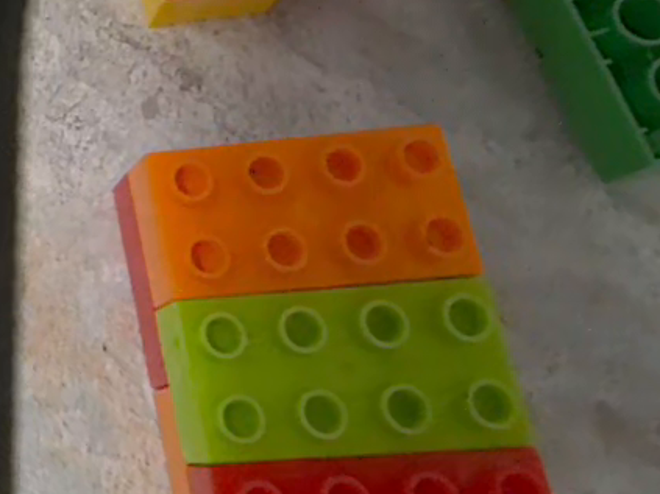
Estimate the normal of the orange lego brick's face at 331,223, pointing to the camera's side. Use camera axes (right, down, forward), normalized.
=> (0.30, -0.15, -0.94)
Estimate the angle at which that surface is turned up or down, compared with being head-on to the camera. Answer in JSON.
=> {"direction": "up", "degrees": 10}
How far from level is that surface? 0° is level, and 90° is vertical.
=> 4°.
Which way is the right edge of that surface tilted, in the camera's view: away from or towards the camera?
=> Away.
